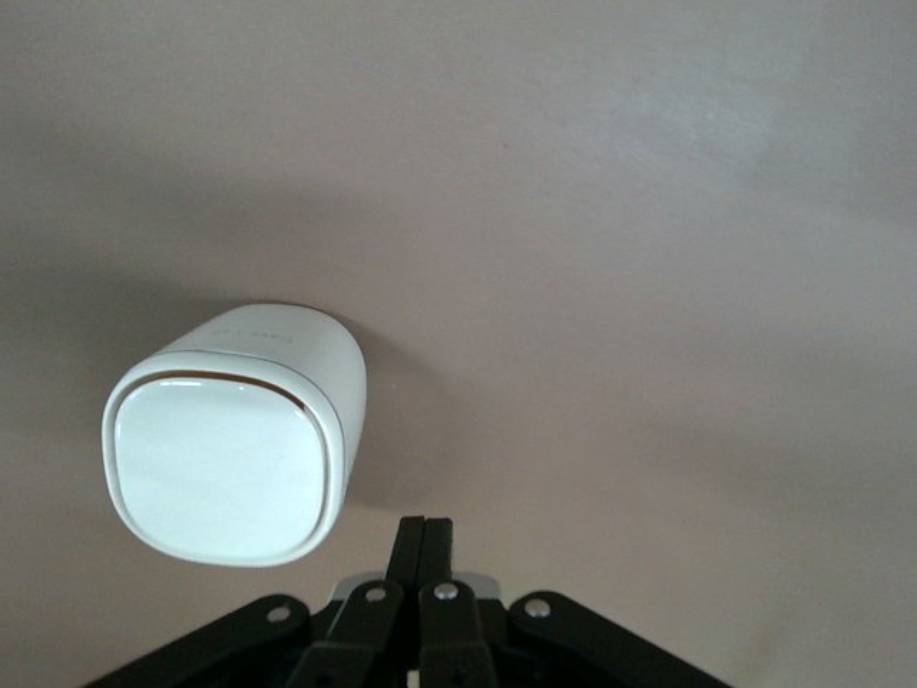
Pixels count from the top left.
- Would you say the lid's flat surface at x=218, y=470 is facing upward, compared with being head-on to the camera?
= No.
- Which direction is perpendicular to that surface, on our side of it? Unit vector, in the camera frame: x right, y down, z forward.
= (0.02, 0.36, -0.93)
